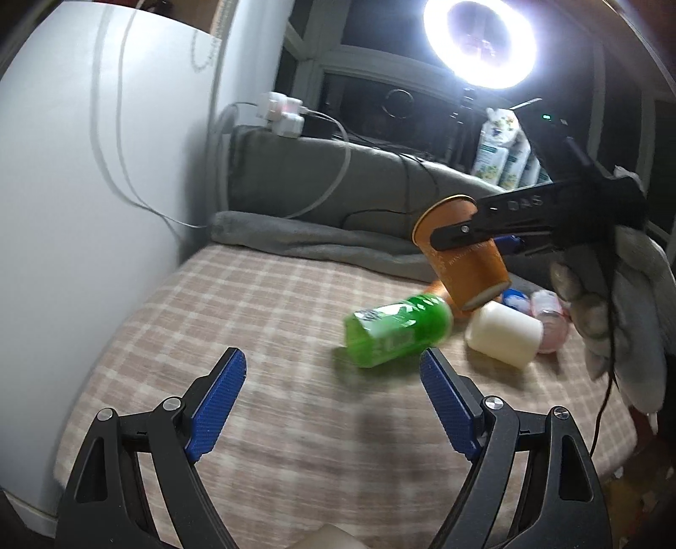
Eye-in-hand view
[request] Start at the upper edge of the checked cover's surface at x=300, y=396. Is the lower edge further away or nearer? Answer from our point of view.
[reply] Nearer.
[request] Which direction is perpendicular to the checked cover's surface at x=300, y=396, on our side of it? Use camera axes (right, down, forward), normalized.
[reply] (0.18, -0.84, -0.51)
